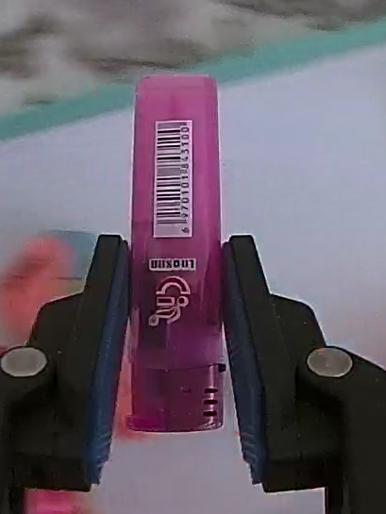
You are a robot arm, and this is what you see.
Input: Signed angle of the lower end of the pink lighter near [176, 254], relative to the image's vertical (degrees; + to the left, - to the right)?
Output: -1
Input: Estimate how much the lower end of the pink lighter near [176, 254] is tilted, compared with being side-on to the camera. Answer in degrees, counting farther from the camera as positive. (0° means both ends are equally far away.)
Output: -6
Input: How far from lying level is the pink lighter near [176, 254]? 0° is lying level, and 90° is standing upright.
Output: 3°
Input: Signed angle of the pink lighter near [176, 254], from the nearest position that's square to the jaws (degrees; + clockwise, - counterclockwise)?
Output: -1
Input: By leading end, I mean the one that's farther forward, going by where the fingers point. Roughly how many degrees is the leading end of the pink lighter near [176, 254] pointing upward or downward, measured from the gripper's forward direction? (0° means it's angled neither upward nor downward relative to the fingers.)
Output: Upward by 54°
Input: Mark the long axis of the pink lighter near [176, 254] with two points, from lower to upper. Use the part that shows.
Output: [178, 432] and [174, 75]
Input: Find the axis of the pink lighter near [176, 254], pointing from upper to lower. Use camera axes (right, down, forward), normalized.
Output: [0.02, 1.00, -0.09]
